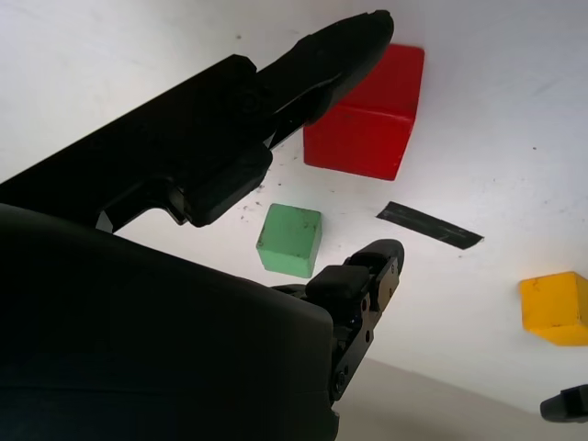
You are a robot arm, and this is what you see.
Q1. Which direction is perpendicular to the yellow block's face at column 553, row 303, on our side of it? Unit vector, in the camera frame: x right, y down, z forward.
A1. [-0.87, -0.41, -0.26]

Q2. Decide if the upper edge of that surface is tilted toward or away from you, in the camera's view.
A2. Away.

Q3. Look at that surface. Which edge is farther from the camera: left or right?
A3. Left.

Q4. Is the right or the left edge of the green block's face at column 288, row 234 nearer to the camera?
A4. Right.

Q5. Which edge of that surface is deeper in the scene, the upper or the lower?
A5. Upper.

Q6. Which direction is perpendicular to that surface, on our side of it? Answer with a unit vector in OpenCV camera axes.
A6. [-0.12, -0.46, -0.88]

